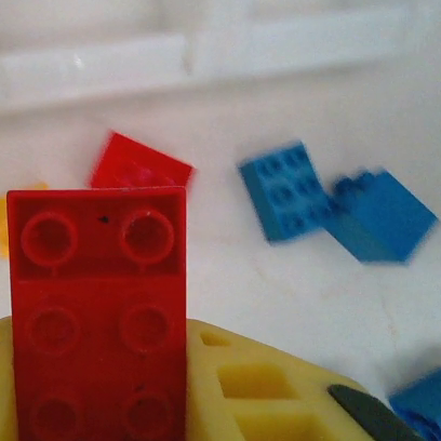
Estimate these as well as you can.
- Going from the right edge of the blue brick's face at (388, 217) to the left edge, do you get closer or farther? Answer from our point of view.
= Closer
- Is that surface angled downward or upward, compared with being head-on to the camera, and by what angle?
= 7° up
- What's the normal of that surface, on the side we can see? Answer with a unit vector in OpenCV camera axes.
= x=0.37, y=-0.08, z=-0.93
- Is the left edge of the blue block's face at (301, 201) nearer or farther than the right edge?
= Nearer
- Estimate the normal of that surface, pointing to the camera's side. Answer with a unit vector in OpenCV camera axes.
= x=0.37, y=-0.07, z=-0.93
